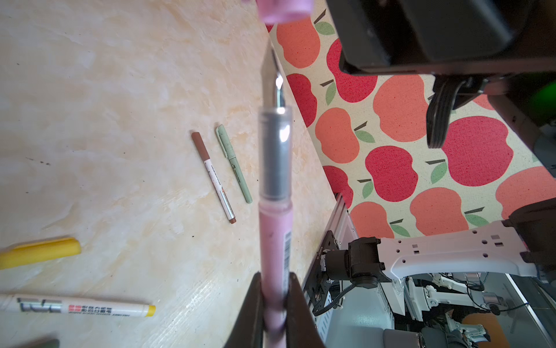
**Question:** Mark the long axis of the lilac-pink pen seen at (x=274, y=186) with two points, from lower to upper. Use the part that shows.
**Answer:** (x=277, y=347) and (x=271, y=42)

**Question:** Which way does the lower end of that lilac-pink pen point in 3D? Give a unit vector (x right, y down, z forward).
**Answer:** [0.01, 0.93, 0.36]

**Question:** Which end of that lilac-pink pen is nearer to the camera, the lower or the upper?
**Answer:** the upper end

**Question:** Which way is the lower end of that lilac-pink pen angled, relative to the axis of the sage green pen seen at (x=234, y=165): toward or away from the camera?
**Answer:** away from the camera

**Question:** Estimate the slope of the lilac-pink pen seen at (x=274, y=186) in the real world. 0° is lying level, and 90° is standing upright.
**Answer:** 26 deg

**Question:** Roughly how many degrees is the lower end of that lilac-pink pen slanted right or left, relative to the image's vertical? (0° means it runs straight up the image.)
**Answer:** right by 1 deg

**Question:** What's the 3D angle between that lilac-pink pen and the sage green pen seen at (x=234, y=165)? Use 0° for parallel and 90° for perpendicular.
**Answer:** 25 deg

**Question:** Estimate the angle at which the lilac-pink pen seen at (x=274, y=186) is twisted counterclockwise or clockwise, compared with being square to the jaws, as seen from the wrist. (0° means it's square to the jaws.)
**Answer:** counterclockwise by 1 deg

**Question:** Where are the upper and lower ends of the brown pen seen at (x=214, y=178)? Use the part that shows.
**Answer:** (x=193, y=132) and (x=233, y=222)

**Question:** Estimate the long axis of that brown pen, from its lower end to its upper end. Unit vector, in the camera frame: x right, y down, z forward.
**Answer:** [-0.39, -0.91, -0.14]

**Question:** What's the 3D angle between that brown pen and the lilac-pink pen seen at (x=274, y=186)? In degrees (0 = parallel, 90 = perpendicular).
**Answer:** 25 deg

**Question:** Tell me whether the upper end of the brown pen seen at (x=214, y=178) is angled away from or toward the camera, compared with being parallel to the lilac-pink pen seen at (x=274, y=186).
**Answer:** away from the camera

